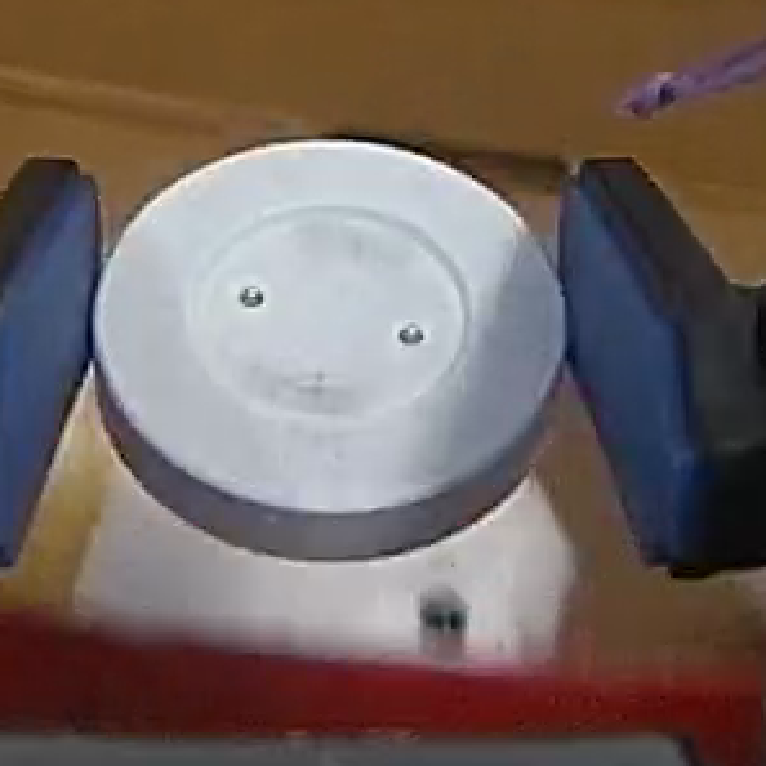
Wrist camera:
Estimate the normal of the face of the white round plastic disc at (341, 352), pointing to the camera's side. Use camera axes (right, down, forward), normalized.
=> x=-0.05, y=-0.52, z=-0.85
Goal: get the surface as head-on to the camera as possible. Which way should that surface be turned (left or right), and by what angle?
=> turn it right by 4 deg
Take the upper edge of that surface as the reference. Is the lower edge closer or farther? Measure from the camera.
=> closer
